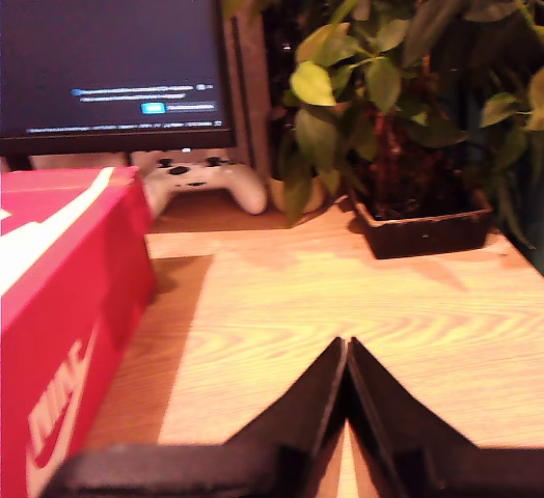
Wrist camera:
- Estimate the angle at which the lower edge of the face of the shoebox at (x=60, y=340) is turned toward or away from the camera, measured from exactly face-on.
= Away by 4 deg
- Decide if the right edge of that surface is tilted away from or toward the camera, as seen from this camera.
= Away
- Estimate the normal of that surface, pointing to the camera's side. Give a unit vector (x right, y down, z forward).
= (1.00, 0.00, -0.05)
